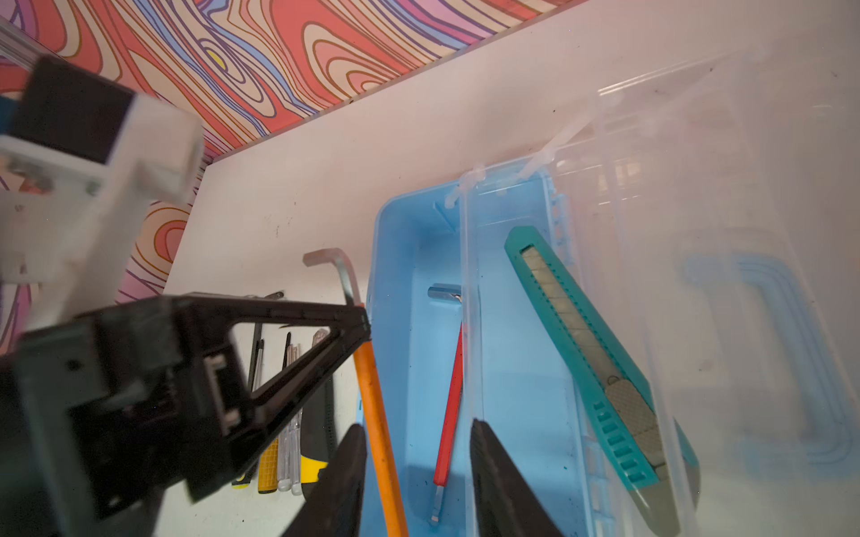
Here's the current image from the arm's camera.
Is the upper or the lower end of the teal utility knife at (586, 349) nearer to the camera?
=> the lower end
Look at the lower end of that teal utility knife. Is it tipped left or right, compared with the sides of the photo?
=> right
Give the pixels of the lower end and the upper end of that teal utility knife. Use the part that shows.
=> (685, 534) and (519, 225)
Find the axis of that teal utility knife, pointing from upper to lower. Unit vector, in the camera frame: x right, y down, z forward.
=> x=0.28, y=0.82, z=-0.50
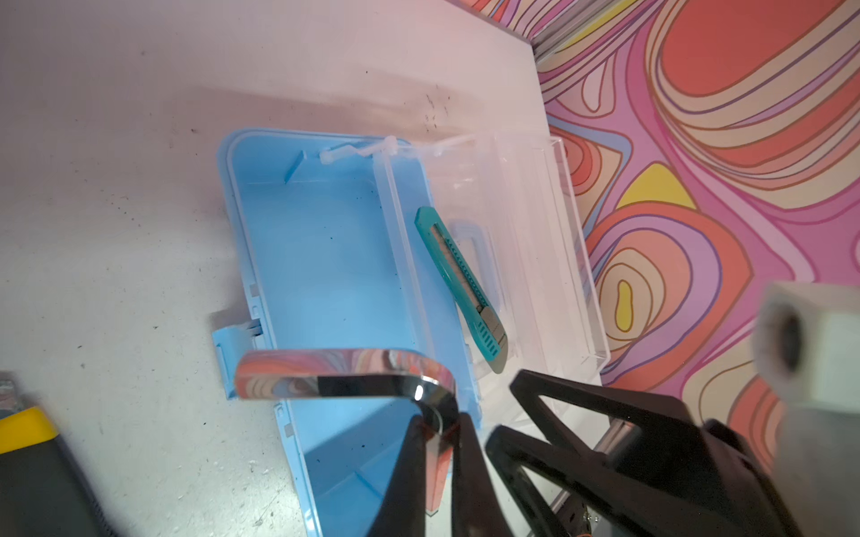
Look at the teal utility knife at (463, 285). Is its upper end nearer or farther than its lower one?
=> nearer
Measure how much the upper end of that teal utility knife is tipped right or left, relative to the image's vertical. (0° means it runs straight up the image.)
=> 29 degrees left
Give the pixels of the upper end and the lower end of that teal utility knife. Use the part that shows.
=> (420, 207) and (508, 368)
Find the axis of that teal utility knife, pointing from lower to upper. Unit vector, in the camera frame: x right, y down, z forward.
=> x=-0.51, y=-0.83, z=-0.23
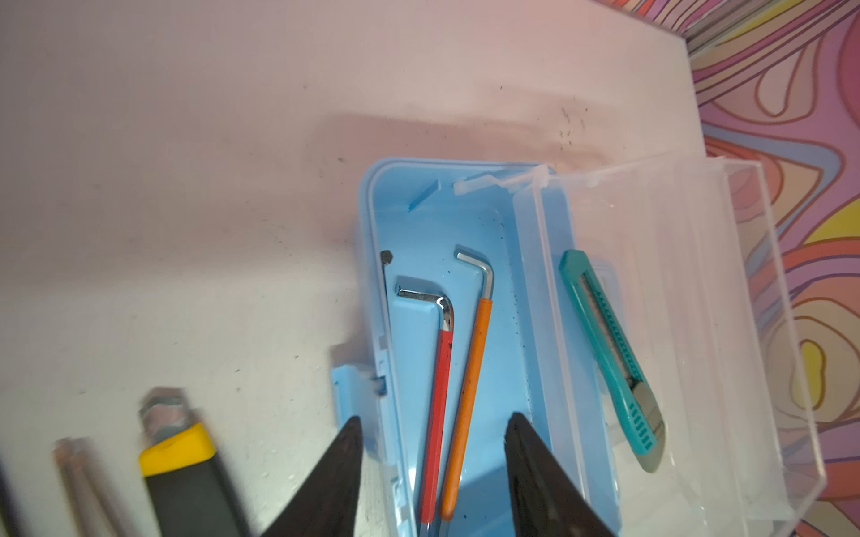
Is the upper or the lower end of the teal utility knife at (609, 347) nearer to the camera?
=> the upper end
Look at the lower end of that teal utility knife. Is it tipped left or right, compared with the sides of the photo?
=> right
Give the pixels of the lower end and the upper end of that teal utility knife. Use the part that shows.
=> (662, 471) and (568, 250)
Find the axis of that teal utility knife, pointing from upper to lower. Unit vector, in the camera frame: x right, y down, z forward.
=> x=0.44, y=0.89, z=0.09
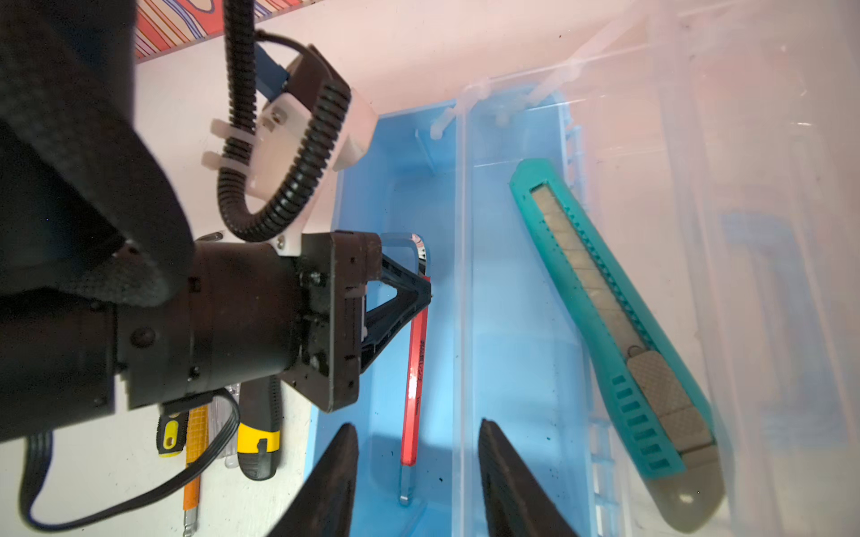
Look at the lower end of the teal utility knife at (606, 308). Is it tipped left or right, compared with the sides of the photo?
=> right
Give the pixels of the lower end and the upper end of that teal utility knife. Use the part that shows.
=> (728, 530) and (524, 160)
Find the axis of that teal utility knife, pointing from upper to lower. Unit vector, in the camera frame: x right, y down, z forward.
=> x=0.33, y=0.88, z=-0.35
